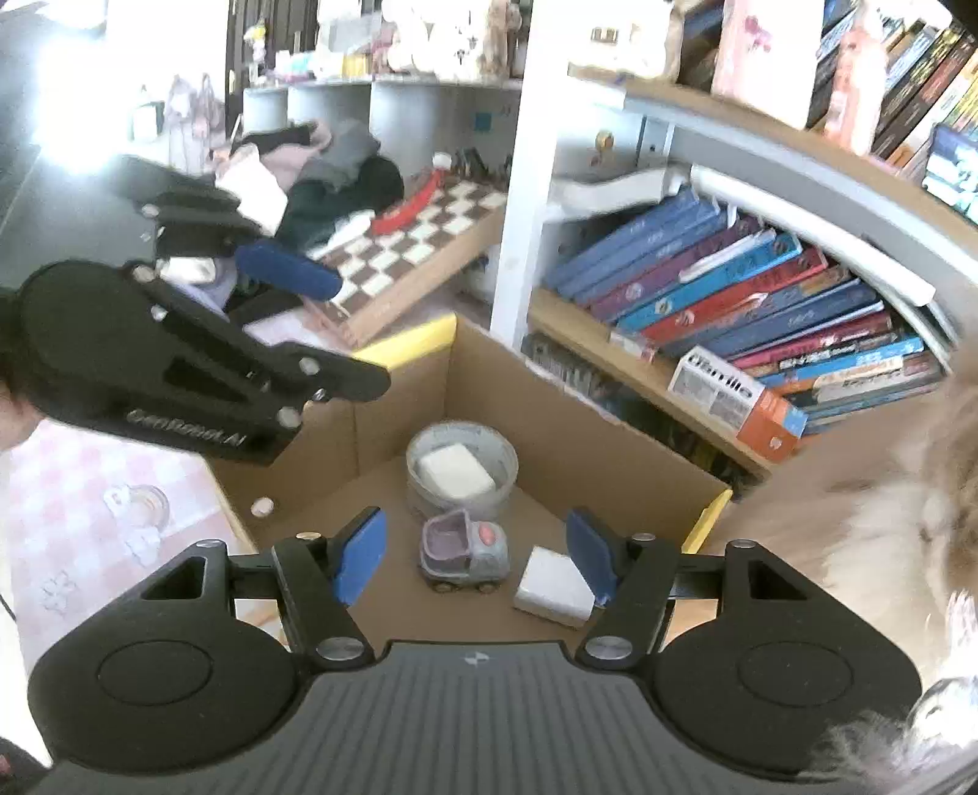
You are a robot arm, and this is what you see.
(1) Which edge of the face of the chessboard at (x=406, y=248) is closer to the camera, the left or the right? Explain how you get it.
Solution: Normal (right, down, forward): x=-0.18, y=-0.54, z=-0.82
Result: The right edge.
